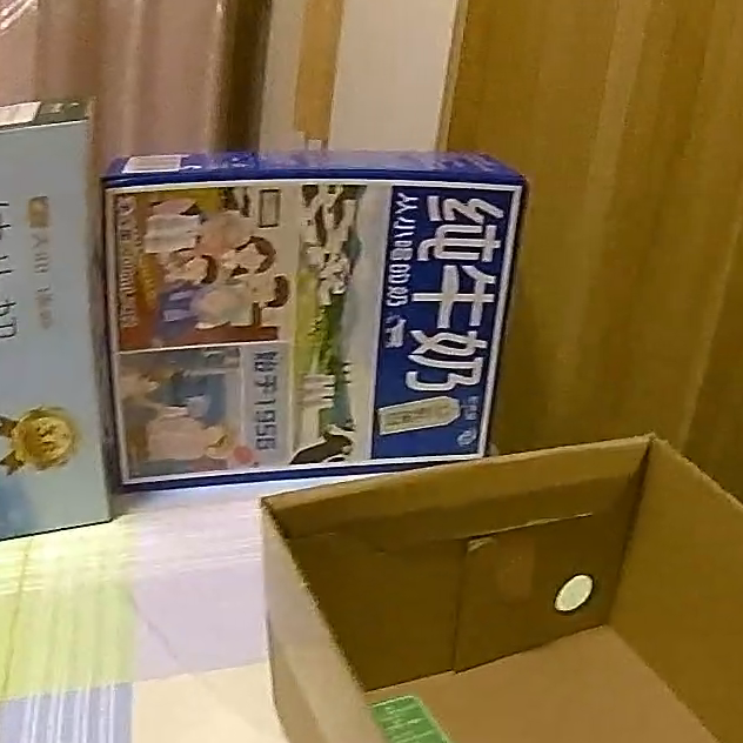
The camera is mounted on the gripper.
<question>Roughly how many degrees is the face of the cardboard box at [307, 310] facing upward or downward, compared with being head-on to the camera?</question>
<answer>Down by 18 degrees.</answer>
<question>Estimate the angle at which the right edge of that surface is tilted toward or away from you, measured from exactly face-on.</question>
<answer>Away by 7 degrees.</answer>
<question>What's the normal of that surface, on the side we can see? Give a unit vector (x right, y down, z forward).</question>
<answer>x=0.18, y=0.37, z=-0.91</answer>
